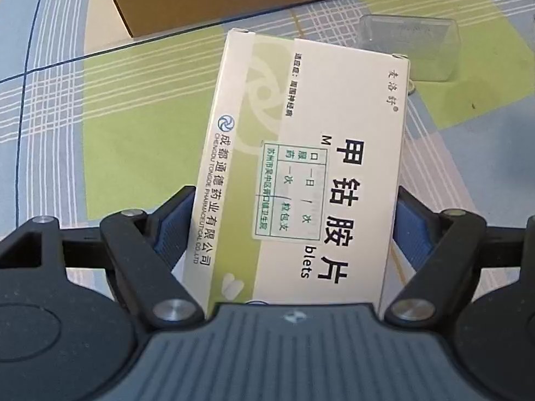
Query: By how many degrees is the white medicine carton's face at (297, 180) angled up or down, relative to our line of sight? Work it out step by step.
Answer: Normal (right, down, forward): (-0.02, -0.01, -1.00)
Result: Up by 3°
